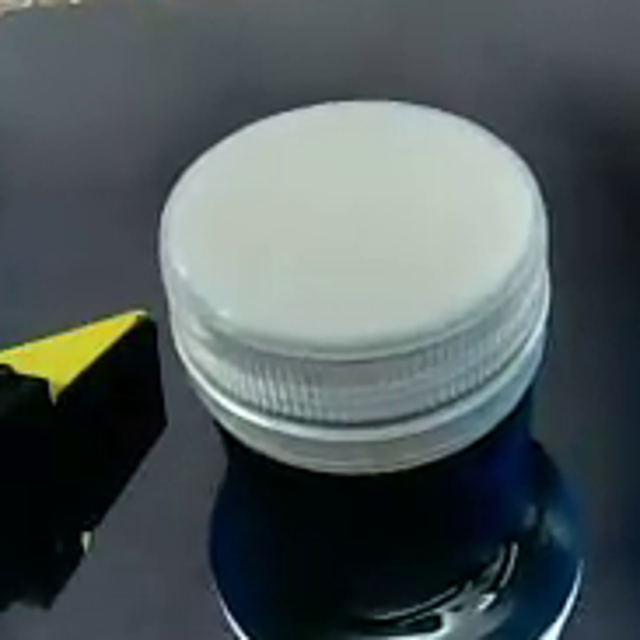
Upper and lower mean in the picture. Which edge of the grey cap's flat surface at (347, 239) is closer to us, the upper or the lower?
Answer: Lower.
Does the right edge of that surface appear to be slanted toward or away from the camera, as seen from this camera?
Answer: Toward.
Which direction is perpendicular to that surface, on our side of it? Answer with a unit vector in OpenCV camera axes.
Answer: [-0.15, -0.58, -0.80]
